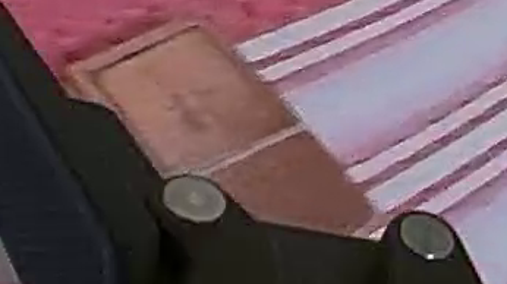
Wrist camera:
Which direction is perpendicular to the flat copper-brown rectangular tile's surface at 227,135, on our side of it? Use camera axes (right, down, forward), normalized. (0.30, -0.61, -0.73)
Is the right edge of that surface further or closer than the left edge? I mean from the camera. further
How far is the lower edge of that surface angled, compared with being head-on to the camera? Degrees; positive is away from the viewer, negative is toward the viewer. -40
